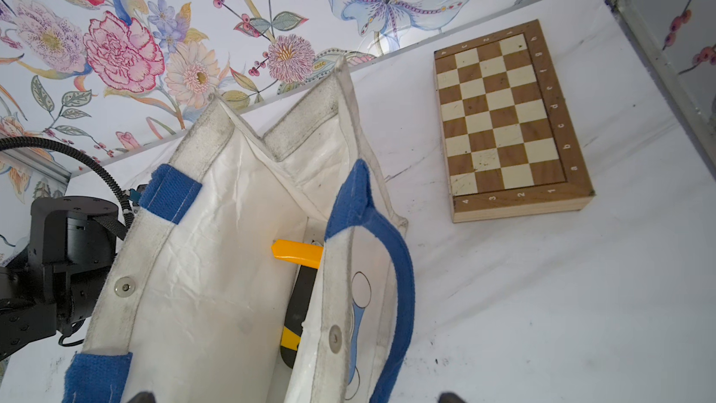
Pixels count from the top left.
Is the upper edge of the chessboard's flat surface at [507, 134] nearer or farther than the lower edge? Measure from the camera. farther
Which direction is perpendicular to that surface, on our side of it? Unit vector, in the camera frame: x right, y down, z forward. (-0.22, -0.47, -0.85)
